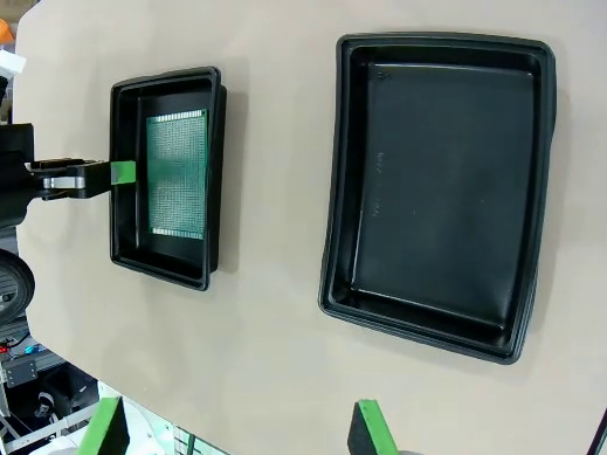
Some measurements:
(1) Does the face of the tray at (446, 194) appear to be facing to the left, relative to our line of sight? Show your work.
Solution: Normal (right, down, forward): x=-0.50, y=0.09, z=-0.86
Result: yes
